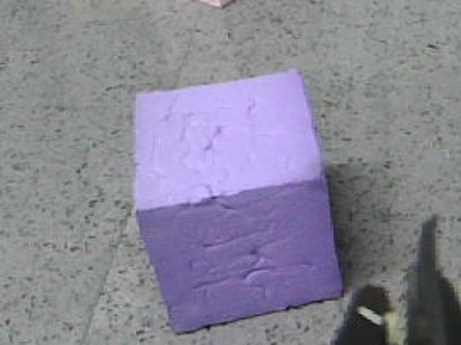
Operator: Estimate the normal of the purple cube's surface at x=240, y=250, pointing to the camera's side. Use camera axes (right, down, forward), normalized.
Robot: x=0.09, y=0.63, z=-0.77
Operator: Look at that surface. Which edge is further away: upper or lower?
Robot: the lower edge
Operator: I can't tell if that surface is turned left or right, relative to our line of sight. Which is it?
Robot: right
